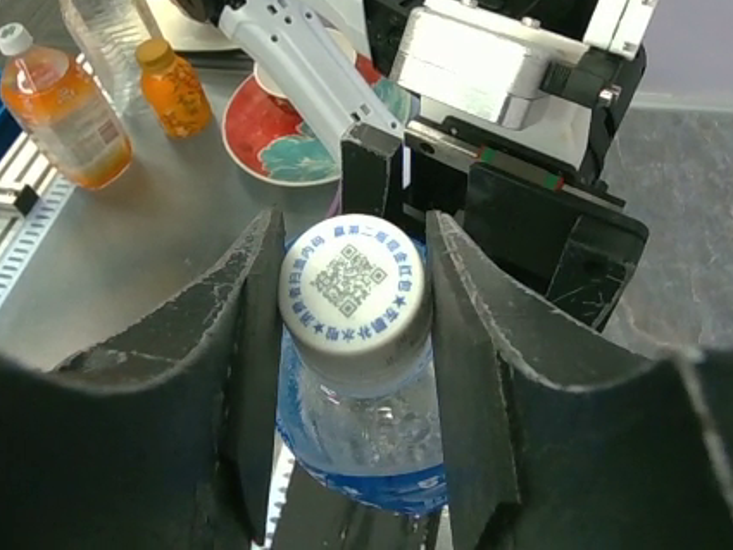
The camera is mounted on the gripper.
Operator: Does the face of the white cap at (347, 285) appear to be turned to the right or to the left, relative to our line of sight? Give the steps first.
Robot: Normal (right, down, forward): x=-0.12, y=-0.43, z=-0.90
Result: To the left.
